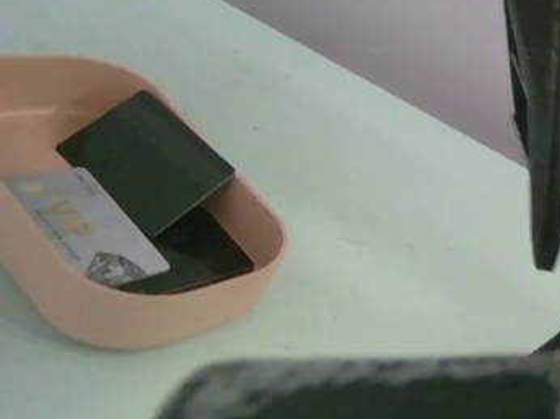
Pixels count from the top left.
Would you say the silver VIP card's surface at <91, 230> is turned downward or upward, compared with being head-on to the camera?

up

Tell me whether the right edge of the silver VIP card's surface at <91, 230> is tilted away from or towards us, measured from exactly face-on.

away

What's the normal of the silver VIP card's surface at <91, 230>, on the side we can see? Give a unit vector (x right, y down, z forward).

[0.28, -0.74, -0.61]

